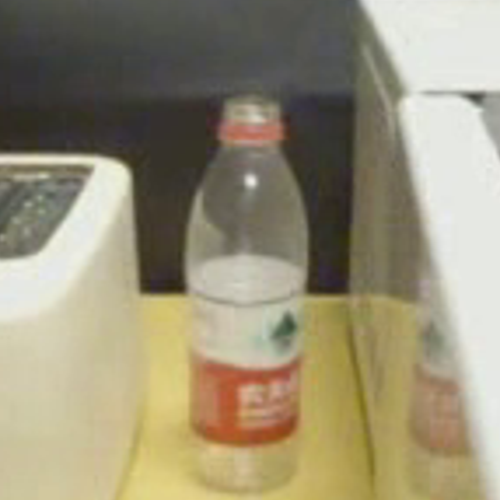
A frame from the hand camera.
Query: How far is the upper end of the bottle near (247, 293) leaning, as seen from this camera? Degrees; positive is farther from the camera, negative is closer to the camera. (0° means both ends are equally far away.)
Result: -14
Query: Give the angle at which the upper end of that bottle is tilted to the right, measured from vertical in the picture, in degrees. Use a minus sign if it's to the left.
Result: 1
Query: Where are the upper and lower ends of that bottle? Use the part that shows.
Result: (252, 96) and (243, 491)
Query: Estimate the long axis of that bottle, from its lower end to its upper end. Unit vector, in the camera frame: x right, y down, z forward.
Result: [0.02, -0.98, -0.19]
